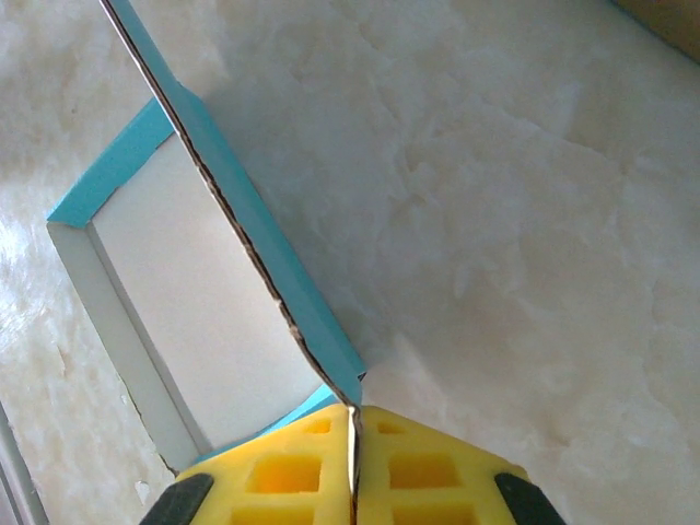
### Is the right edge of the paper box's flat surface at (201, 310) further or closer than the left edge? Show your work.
Normal (right, down, forward): x=-0.35, y=0.00, z=-0.94
Result: Closer

